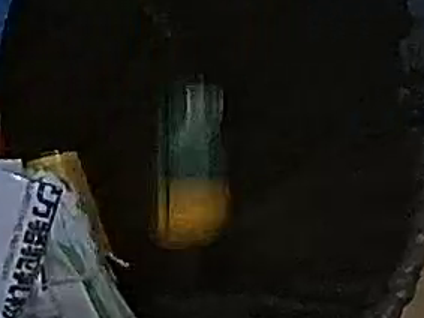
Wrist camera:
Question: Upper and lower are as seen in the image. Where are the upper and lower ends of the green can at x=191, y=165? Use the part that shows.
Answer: x=192, y=78 and x=191, y=251

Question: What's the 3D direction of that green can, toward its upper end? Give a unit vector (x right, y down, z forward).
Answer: (0.01, -0.98, -0.17)

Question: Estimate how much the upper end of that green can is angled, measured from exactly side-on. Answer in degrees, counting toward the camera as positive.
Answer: 11

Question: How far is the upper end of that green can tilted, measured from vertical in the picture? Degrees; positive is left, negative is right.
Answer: 0

